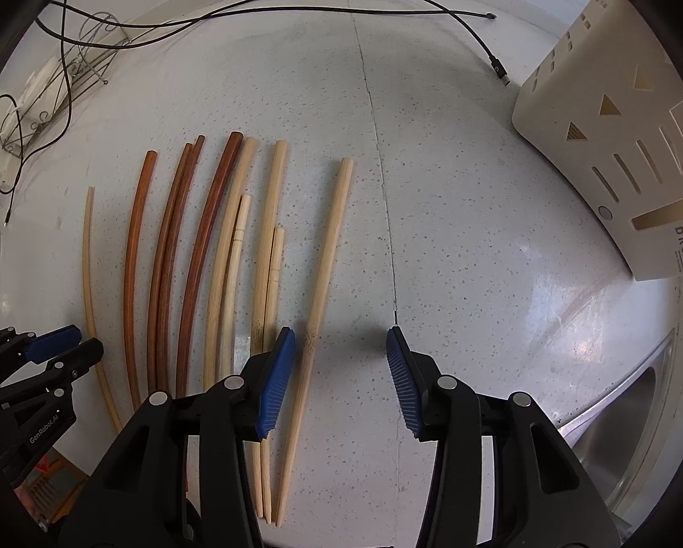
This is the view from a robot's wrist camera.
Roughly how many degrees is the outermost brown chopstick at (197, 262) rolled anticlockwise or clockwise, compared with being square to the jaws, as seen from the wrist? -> 12° clockwise
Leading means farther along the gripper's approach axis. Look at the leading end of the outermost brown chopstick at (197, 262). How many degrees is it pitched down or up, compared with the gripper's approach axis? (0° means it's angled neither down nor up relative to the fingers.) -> 71° up
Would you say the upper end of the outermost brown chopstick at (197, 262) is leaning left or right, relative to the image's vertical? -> right
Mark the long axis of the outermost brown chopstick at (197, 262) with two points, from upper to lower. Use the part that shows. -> (238, 132) and (181, 398)
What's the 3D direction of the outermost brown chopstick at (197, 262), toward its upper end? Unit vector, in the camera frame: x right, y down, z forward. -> (0.21, -0.98, 0.06)
